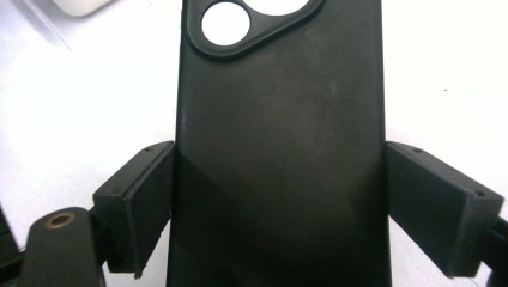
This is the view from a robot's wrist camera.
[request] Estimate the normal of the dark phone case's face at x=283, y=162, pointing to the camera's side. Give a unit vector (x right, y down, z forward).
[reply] [-0.01, -0.06, -1.00]
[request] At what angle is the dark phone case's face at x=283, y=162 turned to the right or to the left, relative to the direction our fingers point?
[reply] 1 degree left.
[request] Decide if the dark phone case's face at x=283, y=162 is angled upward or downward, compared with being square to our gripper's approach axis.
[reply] Up.
